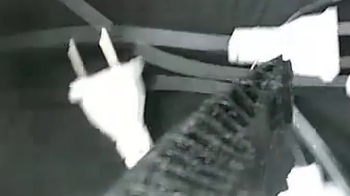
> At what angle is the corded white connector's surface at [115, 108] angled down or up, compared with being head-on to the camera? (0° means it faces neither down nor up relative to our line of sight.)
7 deg down.
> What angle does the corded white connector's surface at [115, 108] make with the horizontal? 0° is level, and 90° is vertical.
8 deg.
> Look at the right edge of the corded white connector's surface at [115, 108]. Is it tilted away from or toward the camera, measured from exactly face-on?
Toward.
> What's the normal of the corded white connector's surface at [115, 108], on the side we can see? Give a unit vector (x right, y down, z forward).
x=-0.29, y=0.10, z=-0.95
